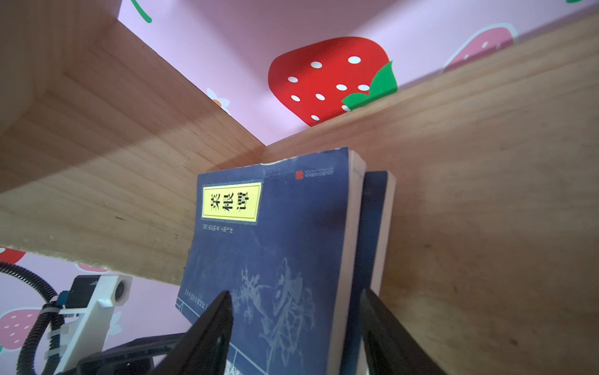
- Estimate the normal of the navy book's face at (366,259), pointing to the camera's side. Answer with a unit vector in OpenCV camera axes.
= x=-0.49, y=-0.35, z=-0.80
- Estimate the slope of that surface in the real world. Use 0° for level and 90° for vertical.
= 14°
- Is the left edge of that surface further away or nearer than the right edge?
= further away
